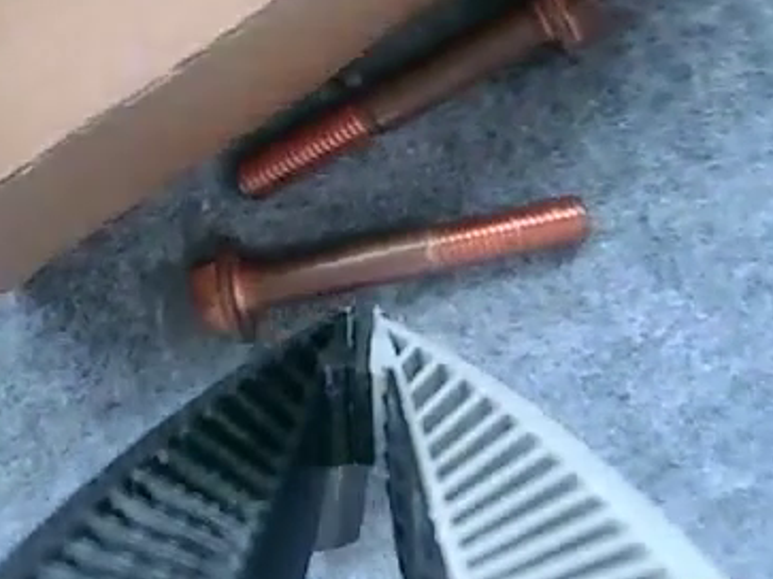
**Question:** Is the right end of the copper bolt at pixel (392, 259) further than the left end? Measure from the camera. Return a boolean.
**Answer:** False

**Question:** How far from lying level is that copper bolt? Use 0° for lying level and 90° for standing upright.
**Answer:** 1°.

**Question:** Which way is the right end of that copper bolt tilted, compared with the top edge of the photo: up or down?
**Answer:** Up.

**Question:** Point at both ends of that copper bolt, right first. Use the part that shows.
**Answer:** (588, 217) and (192, 301)

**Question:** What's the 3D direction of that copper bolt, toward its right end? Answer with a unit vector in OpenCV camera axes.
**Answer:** [0.96, -0.20, -0.17]

